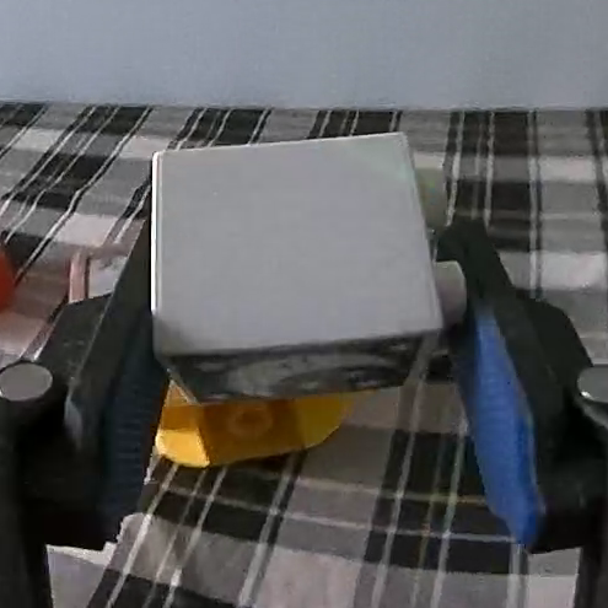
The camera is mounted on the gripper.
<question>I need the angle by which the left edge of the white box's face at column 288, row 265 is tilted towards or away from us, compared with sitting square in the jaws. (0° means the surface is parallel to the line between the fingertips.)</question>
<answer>away from us by 5 deg</answer>
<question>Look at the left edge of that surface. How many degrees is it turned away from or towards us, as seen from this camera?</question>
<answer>away from us by 7 deg</answer>
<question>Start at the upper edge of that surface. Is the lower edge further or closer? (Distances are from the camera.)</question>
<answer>closer</answer>
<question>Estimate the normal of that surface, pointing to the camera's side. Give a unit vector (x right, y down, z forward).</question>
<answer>(-0.09, -0.32, -0.94)</answer>
